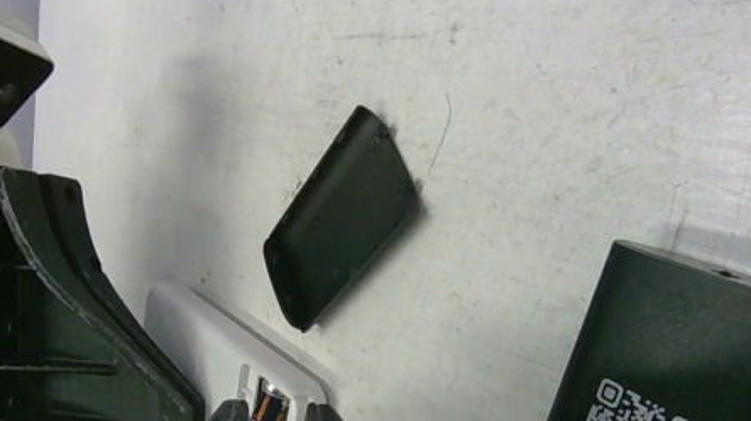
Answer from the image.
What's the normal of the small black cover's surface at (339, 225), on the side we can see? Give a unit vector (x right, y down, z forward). (-0.78, -0.14, -0.61)
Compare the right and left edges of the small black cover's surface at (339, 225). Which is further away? Left.
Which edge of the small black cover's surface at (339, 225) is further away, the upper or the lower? Upper.
